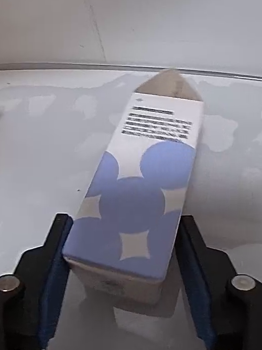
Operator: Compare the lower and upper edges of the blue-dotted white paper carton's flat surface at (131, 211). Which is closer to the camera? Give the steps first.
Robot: Normal (right, down, forward): (-0.03, -0.56, -0.83)
Result: the lower edge
